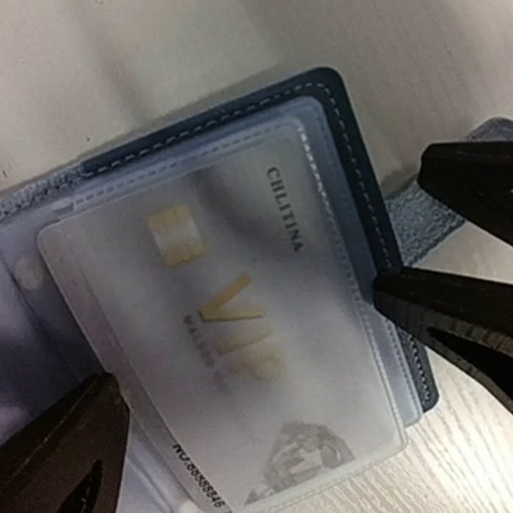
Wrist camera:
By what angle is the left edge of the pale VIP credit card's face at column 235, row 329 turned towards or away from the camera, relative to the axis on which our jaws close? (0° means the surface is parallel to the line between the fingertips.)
towards the camera by 25 degrees
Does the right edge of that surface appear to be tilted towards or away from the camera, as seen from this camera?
away from the camera
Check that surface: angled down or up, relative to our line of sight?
down
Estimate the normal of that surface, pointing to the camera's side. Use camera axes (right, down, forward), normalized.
x=0.31, y=0.25, z=-0.92
